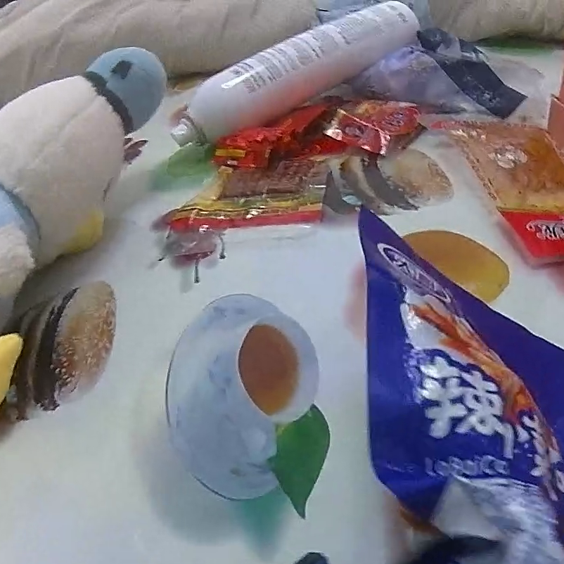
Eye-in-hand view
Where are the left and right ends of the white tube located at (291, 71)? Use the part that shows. (175, 140) and (415, 16)
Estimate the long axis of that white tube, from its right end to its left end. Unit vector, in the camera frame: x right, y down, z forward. x=-0.76, y=0.61, z=-0.24
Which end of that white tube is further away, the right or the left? Right.
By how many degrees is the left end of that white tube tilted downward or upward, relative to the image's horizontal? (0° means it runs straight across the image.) Down by 27°.
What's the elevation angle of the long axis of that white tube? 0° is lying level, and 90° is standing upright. 11°.
